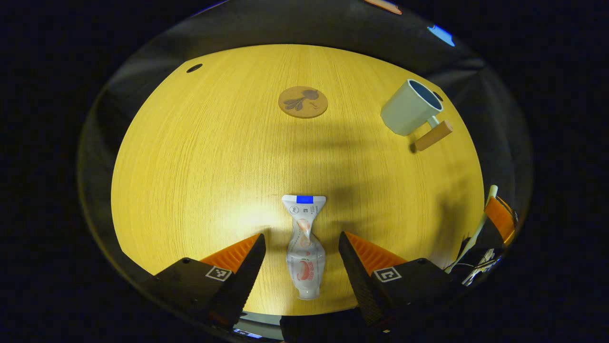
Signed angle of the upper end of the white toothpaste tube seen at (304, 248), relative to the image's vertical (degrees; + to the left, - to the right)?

3

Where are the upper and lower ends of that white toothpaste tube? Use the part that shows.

(302, 195) and (307, 299)

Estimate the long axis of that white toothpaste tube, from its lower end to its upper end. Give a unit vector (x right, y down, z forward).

(-0.04, -0.95, 0.30)

